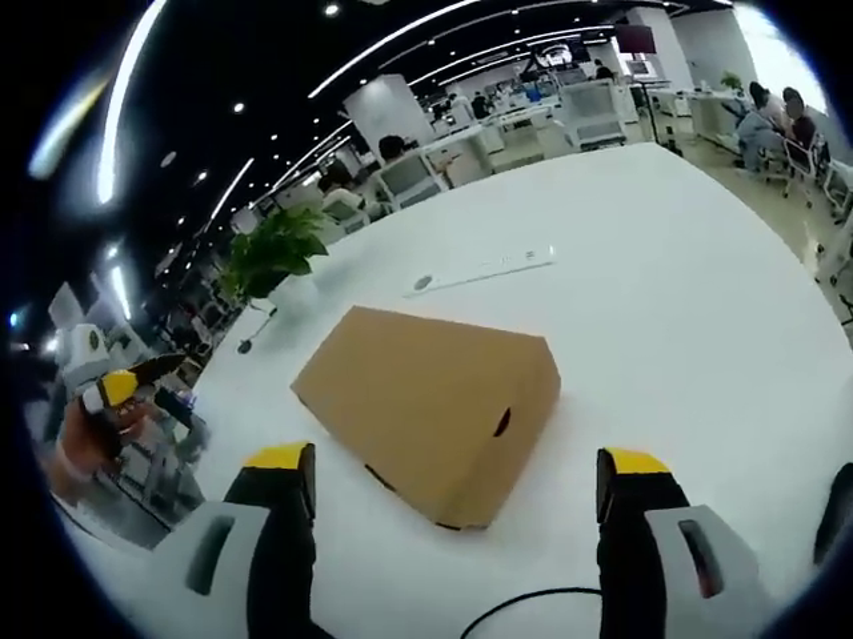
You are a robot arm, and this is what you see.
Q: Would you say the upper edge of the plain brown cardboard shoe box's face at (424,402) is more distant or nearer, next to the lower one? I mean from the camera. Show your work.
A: Normal (right, down, forward): [-0.49, -0.68, -0.55]
Result: More distant
